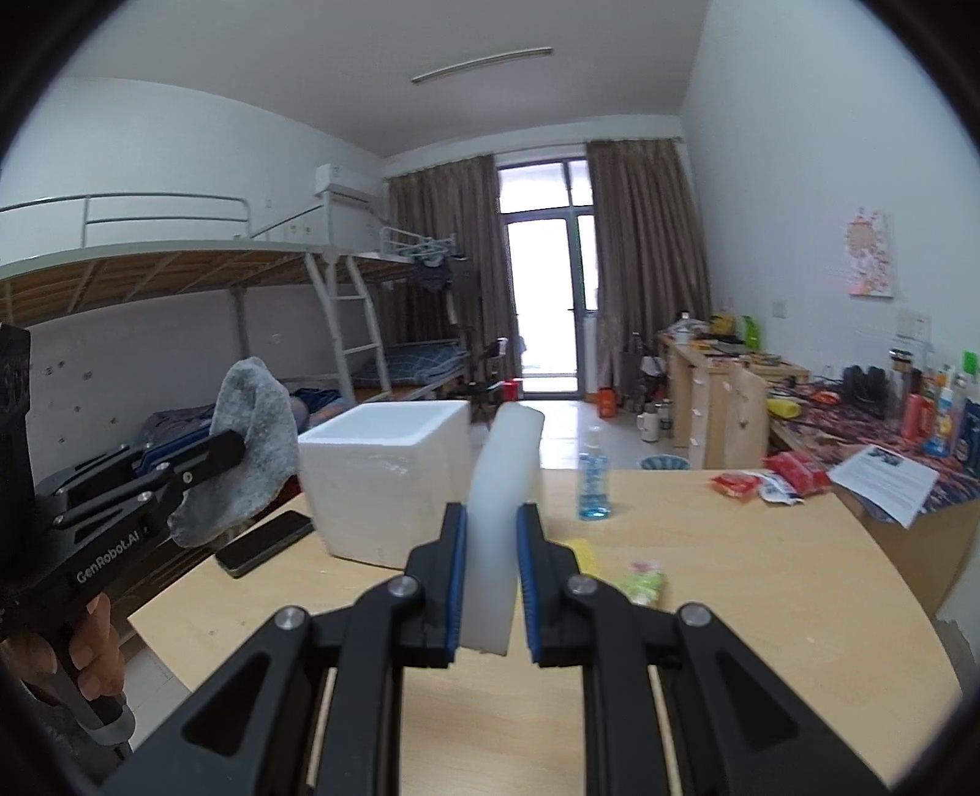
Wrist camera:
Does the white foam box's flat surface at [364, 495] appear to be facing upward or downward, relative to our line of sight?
downward
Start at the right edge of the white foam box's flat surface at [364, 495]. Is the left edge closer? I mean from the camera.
no
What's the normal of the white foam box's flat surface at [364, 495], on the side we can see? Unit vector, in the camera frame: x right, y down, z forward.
(-0.24, 0.24, -0.94)
